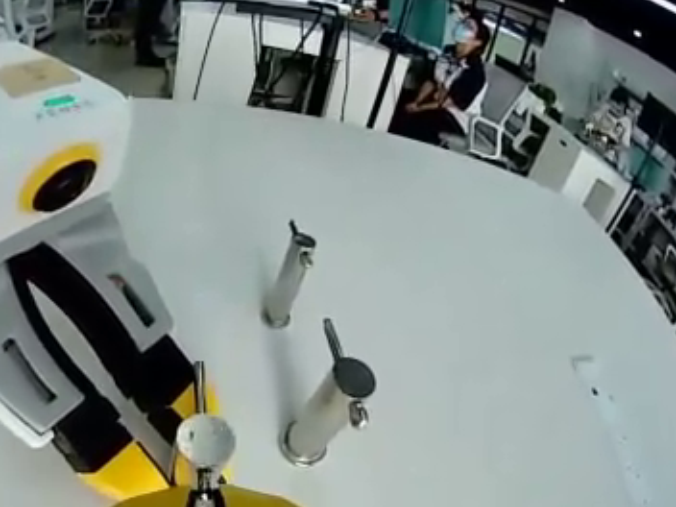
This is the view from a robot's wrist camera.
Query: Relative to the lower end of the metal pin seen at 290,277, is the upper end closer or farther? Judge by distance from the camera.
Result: Closer.
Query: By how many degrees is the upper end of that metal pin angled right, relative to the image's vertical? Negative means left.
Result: 23
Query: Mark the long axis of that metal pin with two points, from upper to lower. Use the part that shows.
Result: 310,228 and 268,326
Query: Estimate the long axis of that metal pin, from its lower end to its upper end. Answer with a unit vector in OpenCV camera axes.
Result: x=0.37, y=-0.74, z=-0.56
